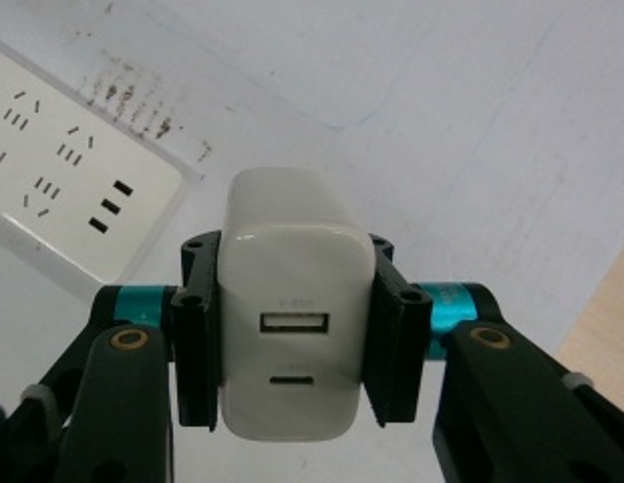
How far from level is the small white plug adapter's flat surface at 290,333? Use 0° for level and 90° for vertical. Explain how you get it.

Normal (right, down, forward): (0.18, 0.31, -0.93)
Up: (0.16, -0.03, -0.99)
Result: 20 degrees

